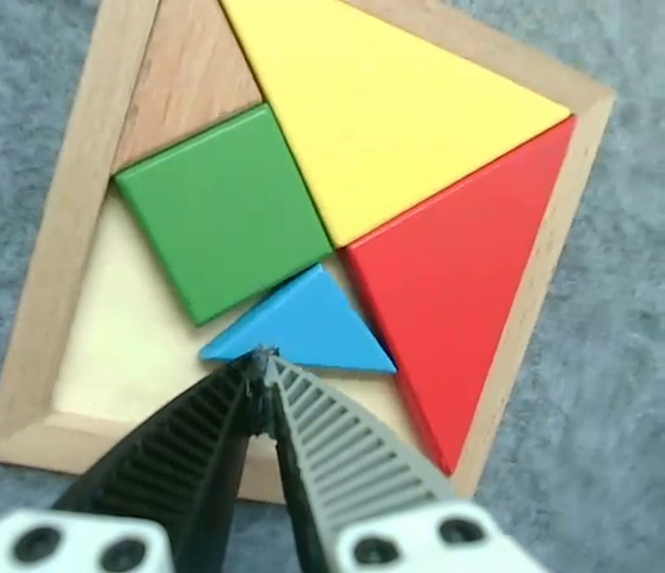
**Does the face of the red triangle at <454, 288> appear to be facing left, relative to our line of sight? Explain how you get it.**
Normal (right, down, forward): [0.38, 0.17, -0.91]
Result: No

